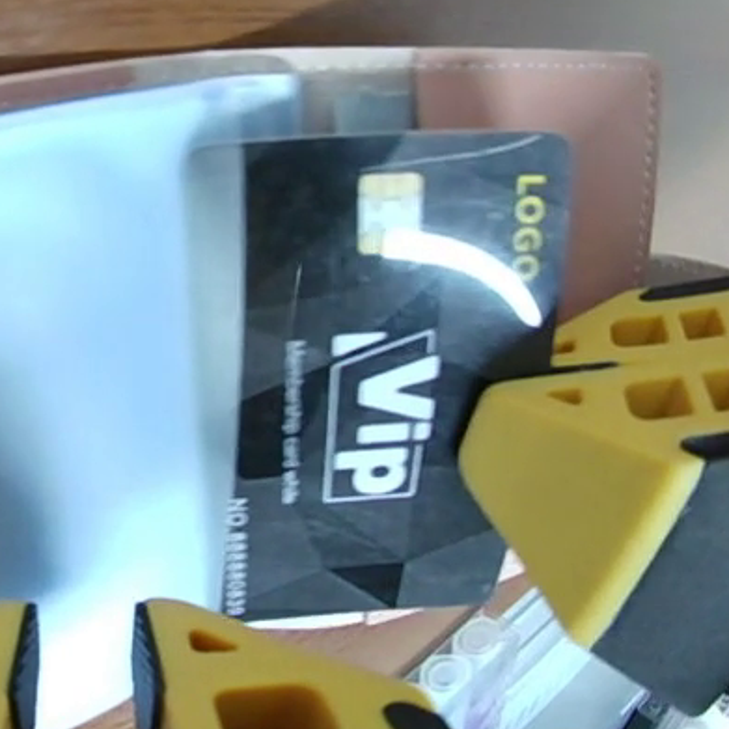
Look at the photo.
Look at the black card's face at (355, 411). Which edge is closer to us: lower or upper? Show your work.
Normal (right, down, forward): (0.25, 0.46, -0.85)
Result: the upper edge
